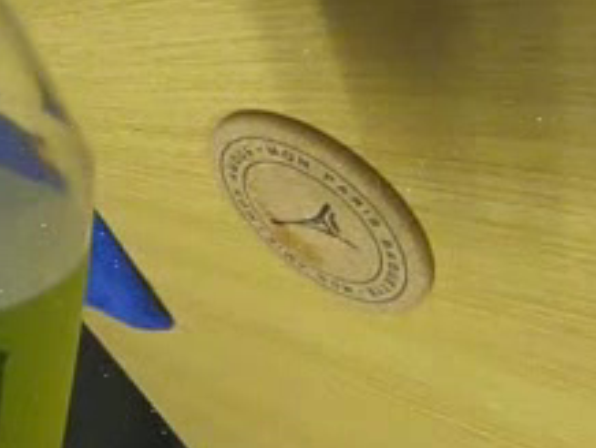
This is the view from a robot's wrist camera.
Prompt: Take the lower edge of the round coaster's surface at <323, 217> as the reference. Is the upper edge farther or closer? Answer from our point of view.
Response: closer

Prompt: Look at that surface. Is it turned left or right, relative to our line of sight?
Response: left

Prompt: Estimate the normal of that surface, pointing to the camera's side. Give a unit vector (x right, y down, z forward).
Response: [-0.57, 0.68, -0.46]

